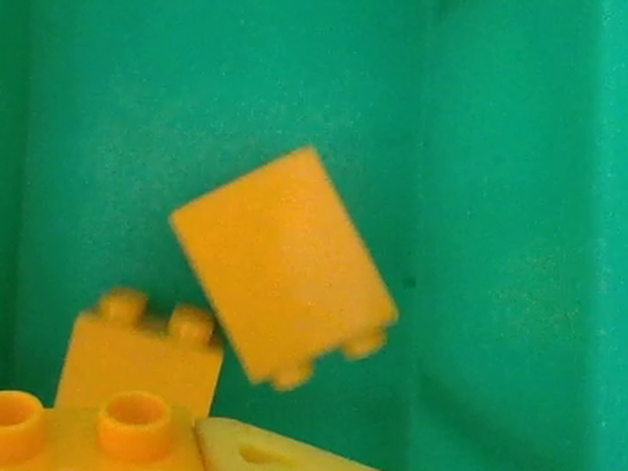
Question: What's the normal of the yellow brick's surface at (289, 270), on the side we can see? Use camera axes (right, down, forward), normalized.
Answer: (0.14, 0.03, -0.99)

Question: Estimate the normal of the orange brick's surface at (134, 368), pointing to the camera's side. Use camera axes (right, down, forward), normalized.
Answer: (0.13, -0.01, -0.99)

